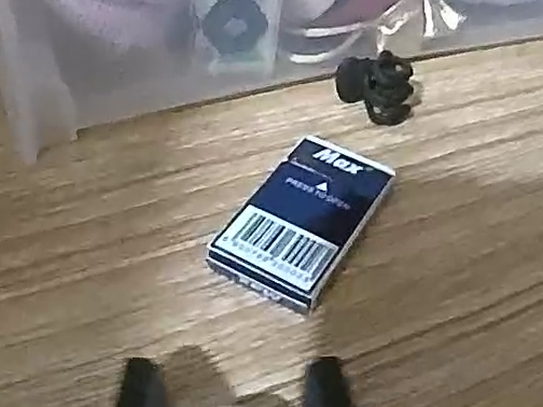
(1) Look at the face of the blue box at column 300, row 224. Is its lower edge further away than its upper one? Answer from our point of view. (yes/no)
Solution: no
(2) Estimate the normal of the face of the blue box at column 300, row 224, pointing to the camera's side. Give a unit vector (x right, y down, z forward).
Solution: (0.07, -0.69, -0.72)
